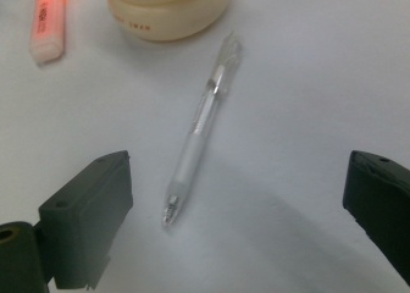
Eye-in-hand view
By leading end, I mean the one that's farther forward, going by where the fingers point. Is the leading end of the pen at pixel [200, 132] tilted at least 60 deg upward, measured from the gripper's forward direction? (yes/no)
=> No.
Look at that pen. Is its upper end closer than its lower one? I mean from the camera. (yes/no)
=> No.
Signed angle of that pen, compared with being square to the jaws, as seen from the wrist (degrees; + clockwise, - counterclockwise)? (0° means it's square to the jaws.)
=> 23
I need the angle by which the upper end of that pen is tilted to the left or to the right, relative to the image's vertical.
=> 21 deg to the right.
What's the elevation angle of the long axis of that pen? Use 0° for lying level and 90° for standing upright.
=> 0 deg.
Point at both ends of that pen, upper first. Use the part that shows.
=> [237, 35] and [164, 226]
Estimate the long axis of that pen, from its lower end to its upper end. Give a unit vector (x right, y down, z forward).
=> x=0.31, y=-0.85, z=0.42
